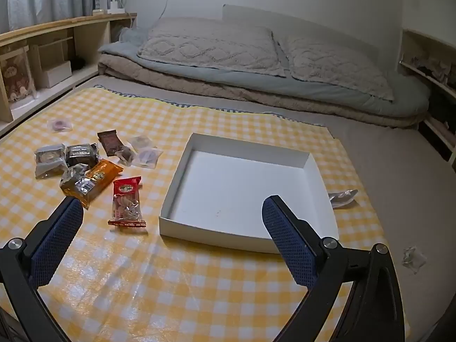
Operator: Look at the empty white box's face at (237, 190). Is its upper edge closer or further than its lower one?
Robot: Further
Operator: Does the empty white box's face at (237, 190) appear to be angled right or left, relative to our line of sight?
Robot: Right
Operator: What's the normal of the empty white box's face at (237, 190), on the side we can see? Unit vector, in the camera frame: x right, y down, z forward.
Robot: x=0.18, y=-0.74, z=-0.65
